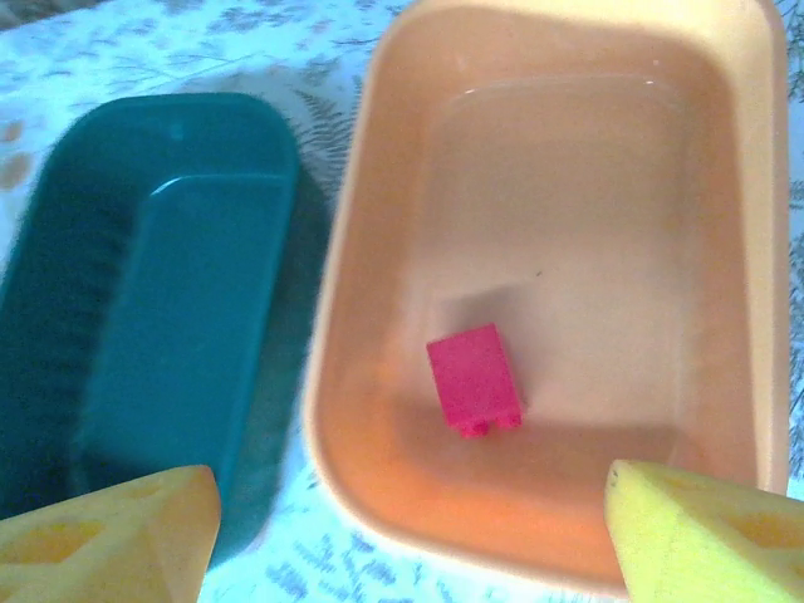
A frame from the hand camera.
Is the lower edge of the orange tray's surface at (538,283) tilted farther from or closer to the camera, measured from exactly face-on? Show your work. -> Normal (right, down, forward): x=-0.28, y=-0.22, z=-0.93
Result: closer
